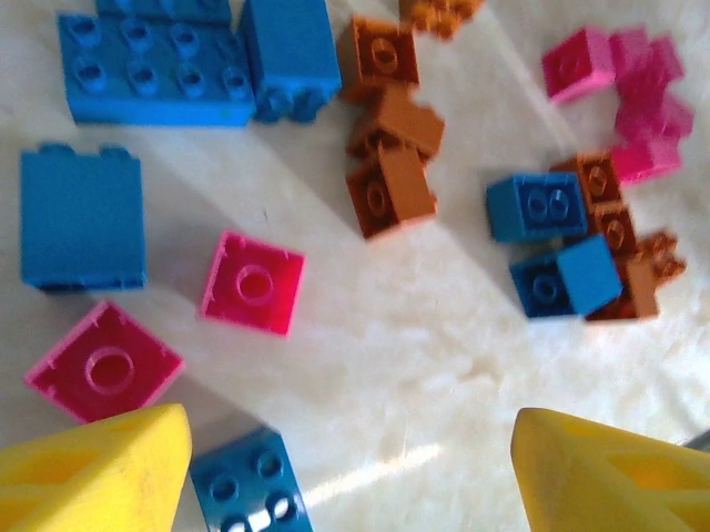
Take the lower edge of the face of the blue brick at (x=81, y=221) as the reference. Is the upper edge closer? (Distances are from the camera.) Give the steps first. Normal (right, down, forward): (0.40, -0.15, -0.90)
Result: no
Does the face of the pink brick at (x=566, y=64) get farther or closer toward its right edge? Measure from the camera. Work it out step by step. Normal (right, down, forward): (-0.89, 0.08, -0.44)
Result: closer
